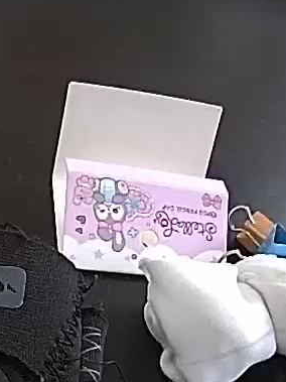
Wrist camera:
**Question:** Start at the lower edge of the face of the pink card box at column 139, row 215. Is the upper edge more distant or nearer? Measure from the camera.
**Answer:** more distant

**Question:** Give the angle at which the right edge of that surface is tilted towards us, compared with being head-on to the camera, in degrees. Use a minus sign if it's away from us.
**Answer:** -20

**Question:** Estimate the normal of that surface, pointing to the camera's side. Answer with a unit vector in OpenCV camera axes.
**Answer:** [0.35, -0.21, -0.91]

